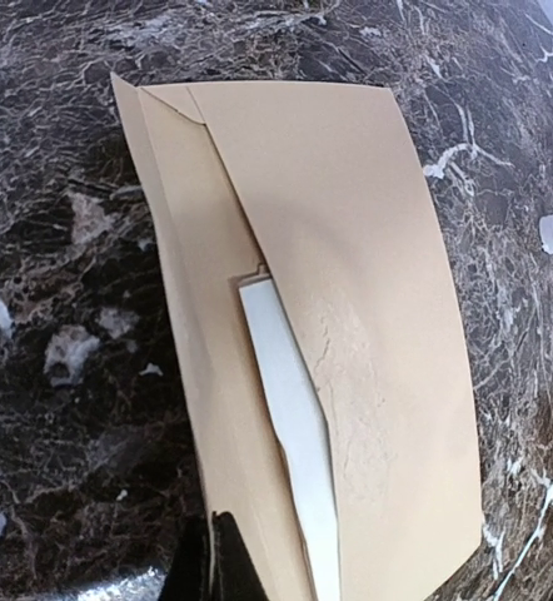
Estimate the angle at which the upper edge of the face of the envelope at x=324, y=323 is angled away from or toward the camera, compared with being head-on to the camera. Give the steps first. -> Normal (right, down, forward): x=0.54, y=-0.11, z=-0.84
Result: Away by 5 degrees.
